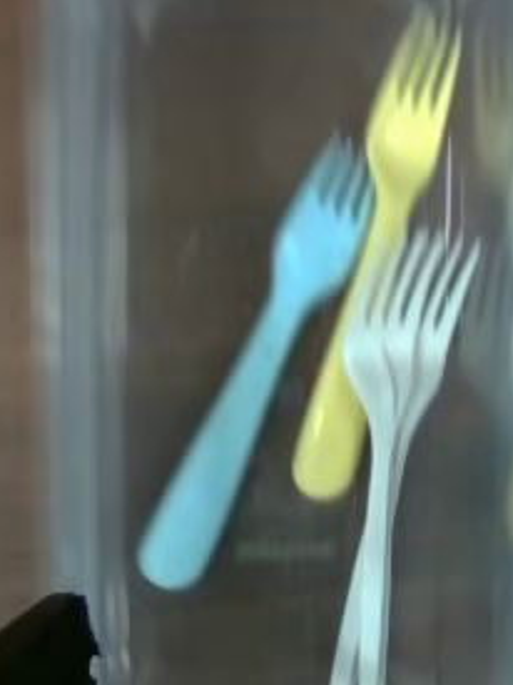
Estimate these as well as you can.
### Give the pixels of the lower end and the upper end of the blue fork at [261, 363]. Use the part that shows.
[155, 584] and [365, 149]

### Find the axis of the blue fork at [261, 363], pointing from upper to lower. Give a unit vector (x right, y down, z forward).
(-0.43, 0.90, 0.04)

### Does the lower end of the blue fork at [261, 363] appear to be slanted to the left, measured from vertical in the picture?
yep

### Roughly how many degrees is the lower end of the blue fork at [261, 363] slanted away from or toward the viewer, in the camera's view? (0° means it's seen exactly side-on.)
away from the viewer by 4°

